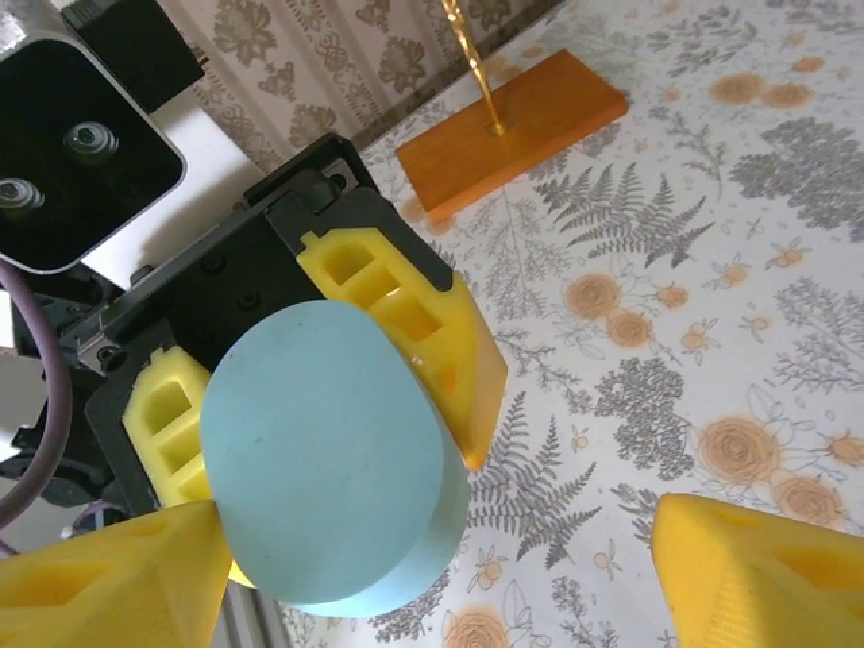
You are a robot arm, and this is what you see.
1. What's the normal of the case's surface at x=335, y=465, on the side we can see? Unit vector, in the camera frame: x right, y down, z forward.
[-0.25, -0.35, -0.90]
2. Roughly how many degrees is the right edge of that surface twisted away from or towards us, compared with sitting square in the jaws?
Towards by 14°
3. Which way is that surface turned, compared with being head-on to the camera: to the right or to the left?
Left
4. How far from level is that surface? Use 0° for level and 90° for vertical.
15°
